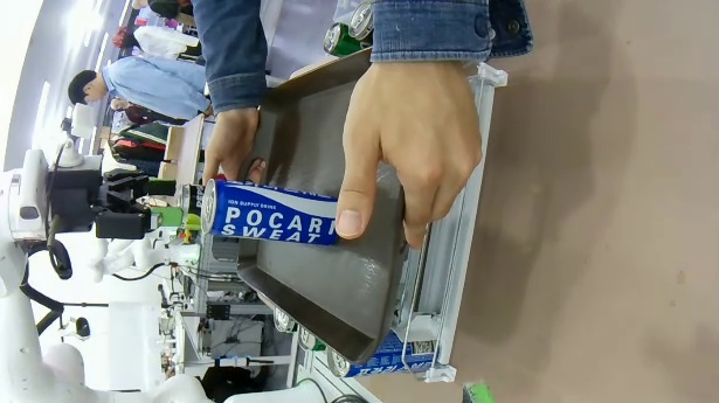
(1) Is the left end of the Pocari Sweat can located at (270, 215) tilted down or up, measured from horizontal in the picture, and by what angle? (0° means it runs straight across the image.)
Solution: up by 8 degrees
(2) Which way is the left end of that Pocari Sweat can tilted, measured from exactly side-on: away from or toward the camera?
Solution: toward the camera
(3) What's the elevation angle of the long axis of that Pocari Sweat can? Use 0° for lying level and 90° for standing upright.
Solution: 87 degrees
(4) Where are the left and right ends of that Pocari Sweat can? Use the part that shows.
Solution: (201, 206) and (339, 225)
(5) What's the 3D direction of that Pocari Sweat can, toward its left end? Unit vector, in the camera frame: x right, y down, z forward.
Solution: [-0.80, -0.17, -0.58]
